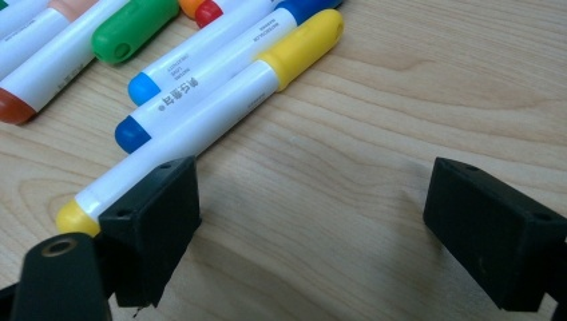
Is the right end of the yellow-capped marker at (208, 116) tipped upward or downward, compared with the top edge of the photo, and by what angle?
up by 36 degrees
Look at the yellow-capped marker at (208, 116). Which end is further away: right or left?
right
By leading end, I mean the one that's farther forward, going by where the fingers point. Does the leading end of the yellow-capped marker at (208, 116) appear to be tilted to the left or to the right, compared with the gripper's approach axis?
right
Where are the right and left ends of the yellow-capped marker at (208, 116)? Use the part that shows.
(343, 20) and (56, 226)
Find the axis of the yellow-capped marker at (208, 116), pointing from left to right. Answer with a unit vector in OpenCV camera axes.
[0.72, -0.62, 0.32]
